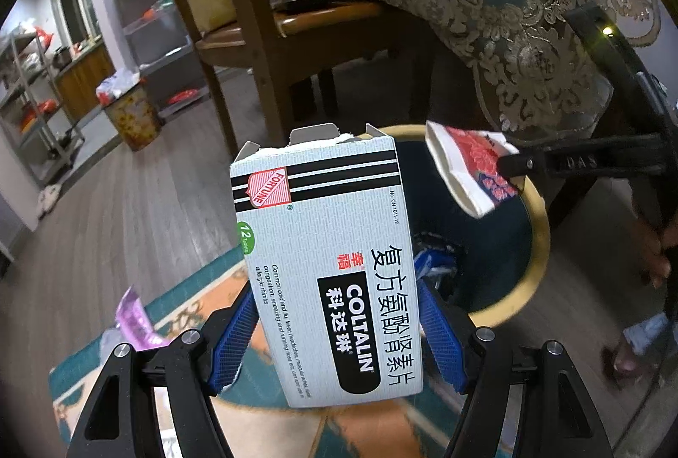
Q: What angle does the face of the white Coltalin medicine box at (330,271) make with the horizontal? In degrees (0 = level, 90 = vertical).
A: 40 deg
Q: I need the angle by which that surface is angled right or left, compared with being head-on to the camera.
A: Left by 1 deg
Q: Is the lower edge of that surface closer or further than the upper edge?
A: Further
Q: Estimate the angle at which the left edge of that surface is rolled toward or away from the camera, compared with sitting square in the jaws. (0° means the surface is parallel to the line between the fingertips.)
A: 0 deg
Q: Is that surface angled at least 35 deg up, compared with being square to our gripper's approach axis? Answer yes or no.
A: No
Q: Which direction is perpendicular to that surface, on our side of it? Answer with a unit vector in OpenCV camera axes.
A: x=0.01, y=0.08, z=-1.00
